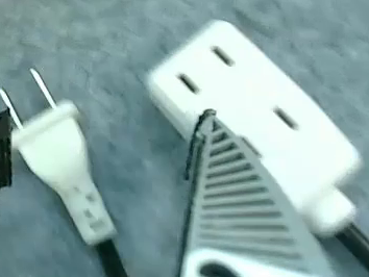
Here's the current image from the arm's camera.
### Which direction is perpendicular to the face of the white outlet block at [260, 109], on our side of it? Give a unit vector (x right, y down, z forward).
[0.04, -0.19, -0.98]

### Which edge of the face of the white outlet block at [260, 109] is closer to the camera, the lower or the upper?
the lower edge

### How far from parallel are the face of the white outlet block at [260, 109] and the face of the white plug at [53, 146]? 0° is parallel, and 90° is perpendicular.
12°

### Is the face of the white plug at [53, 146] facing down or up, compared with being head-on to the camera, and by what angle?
up by 7°

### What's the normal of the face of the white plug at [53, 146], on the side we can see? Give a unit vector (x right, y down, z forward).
[0.25, -0.14, -0.96]

